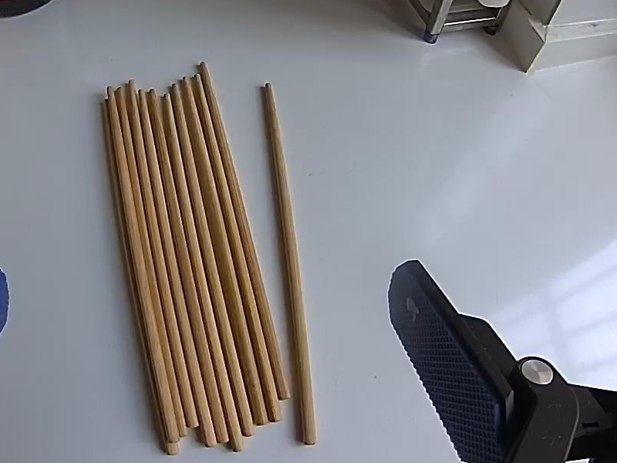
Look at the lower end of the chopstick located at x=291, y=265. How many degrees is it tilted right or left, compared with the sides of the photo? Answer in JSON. {"direction": "right", "degrees": 7}
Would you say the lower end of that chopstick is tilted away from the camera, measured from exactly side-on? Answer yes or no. No
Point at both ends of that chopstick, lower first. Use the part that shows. x=308, y=445 and x=266, y=84
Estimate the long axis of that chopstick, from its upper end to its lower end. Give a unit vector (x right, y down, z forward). x=0.14, y=0.92, z=-0.36
